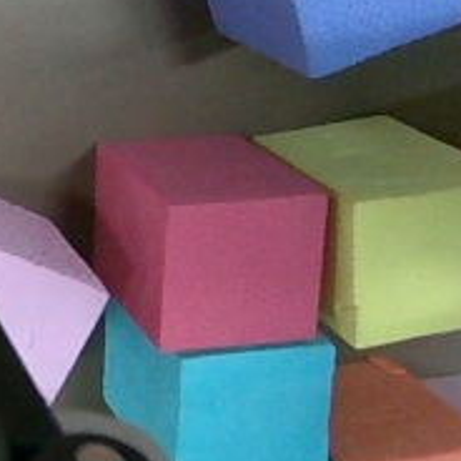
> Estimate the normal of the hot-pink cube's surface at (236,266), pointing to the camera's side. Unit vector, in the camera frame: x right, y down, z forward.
[0.48, 0.40, -0.78]
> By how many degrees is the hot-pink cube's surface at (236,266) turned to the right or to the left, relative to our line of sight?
32 degrees right.
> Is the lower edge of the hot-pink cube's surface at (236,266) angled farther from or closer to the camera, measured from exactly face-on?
Farther.
